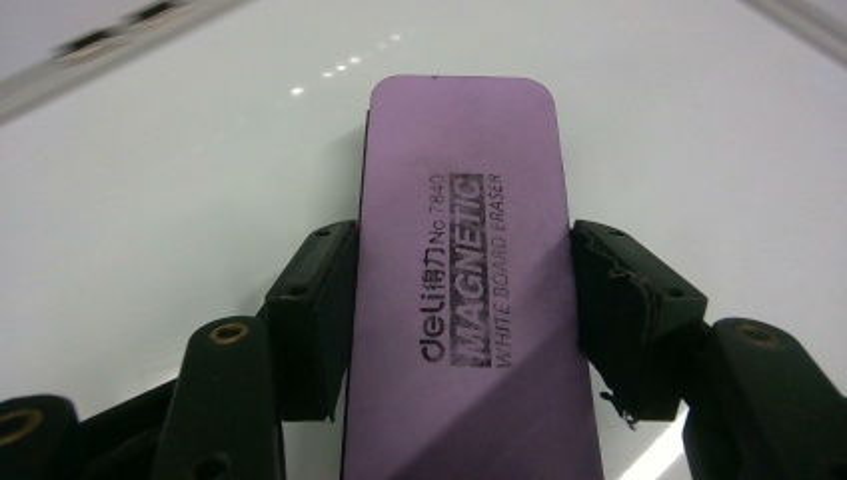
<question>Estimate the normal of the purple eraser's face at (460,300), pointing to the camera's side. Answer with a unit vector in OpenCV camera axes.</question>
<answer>[0.02, -0.40, -0.92]</answer>
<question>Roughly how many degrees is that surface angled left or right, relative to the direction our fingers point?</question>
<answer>1° right.</answer>
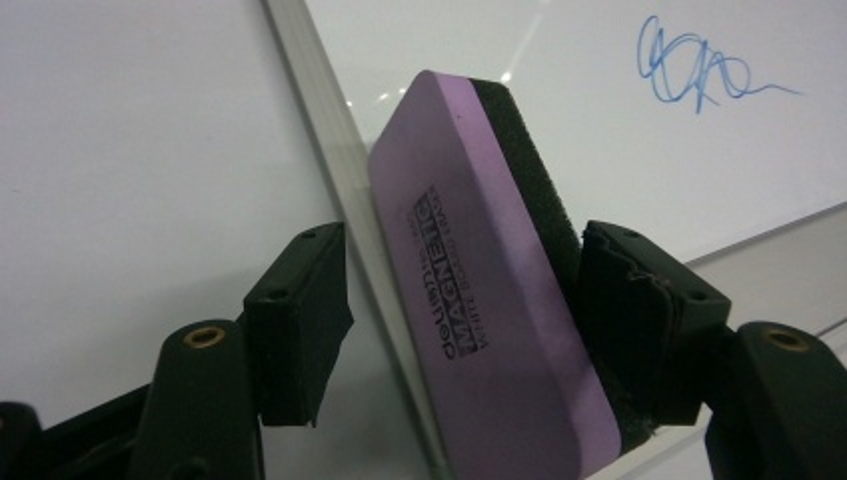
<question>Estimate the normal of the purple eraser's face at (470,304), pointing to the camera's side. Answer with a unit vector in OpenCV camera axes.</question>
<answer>[-0.82, 0.04, -0.57]</answer>
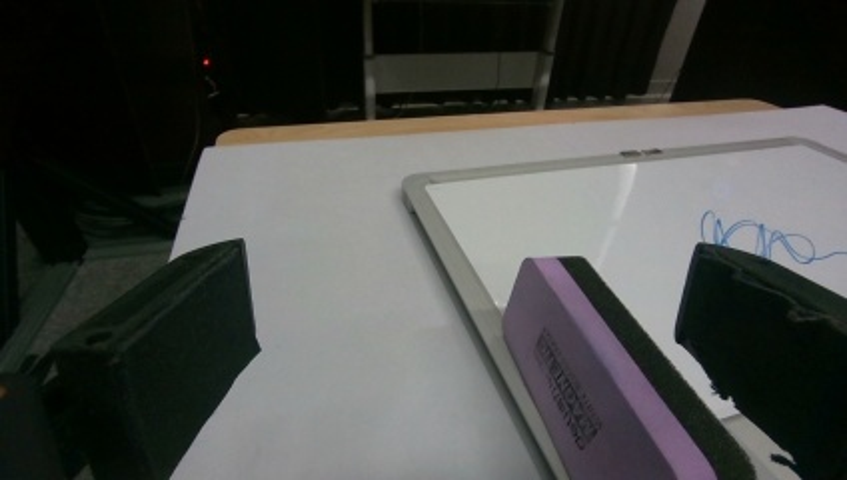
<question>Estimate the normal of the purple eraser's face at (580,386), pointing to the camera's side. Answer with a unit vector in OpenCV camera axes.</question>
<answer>[-0.97, -0.02, -0.25]</answer>
